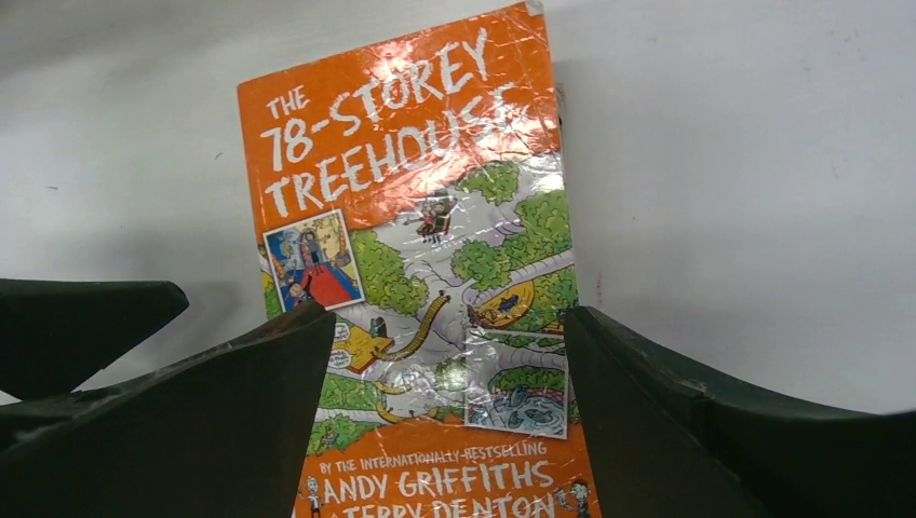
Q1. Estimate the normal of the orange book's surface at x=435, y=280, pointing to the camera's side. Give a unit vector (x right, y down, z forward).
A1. x=-0.27, y=0.07, z=-0.96

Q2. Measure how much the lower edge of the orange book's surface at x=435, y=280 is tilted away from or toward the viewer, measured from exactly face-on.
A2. 7 deg away

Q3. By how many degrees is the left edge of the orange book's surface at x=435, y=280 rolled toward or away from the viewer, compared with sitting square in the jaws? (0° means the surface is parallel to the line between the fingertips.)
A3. 16 deg away

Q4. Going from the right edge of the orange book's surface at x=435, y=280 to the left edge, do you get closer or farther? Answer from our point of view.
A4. Farther

